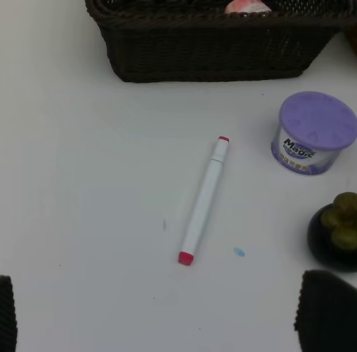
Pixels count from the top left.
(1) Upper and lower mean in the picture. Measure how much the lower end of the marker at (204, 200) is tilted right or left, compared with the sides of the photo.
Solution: left by 17°
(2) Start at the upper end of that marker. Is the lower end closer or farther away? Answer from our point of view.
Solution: closer
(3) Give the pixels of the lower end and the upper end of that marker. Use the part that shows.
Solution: (184, 264) and (224, 136)
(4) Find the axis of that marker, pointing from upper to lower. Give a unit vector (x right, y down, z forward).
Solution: [-0.28, 0.76, -0.59]
